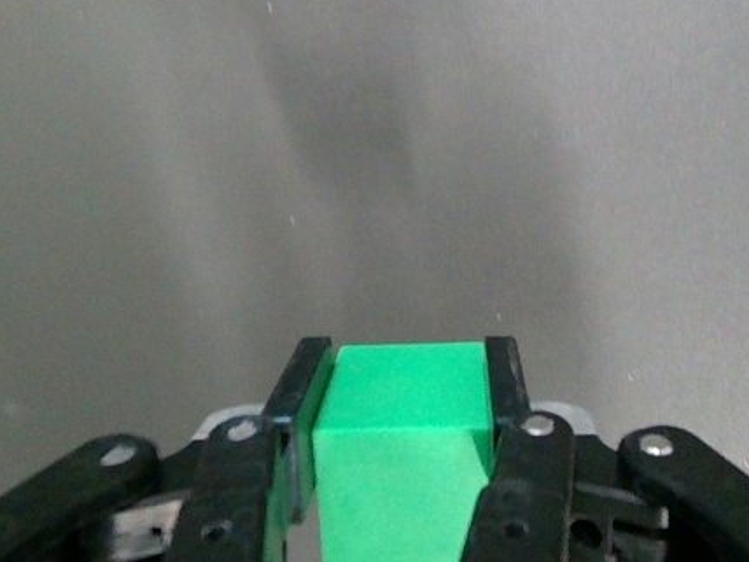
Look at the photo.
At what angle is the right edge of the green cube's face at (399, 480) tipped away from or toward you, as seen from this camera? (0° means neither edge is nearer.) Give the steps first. Normal (right, down, forward): [-0.11, 0.35, -0.93]
Result: toward by 5°
